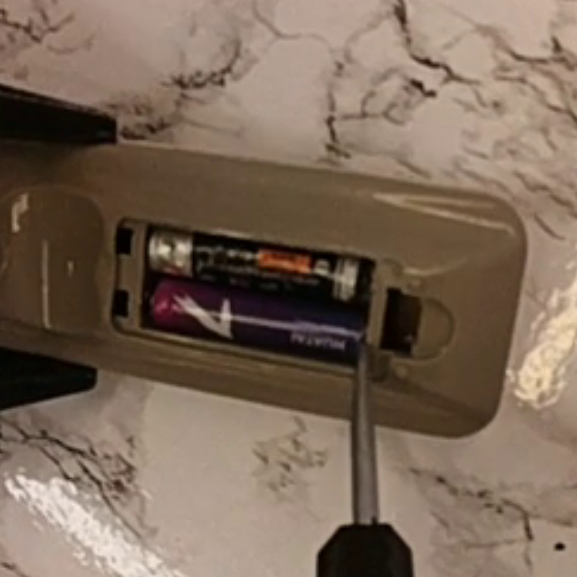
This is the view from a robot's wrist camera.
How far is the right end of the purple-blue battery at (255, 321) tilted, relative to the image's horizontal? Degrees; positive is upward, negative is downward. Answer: -10
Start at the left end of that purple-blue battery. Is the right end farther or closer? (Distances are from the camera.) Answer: closer
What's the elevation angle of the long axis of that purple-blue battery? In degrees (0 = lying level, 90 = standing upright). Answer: 5 degrees
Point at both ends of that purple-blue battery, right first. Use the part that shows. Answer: (362, 340) and (148, 302)
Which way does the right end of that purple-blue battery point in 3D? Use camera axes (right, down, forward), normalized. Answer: [0.97, 0.16, -0.17]
